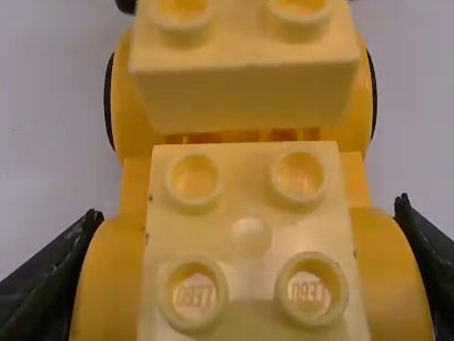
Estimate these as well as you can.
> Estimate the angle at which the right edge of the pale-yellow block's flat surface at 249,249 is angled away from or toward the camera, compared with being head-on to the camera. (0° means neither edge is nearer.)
Away by 3 degrees
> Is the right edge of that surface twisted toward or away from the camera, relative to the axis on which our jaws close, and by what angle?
Away by 1 degree
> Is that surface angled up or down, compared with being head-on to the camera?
Up
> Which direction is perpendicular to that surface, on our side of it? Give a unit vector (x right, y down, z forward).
(0.00, -0.36, -0.93)
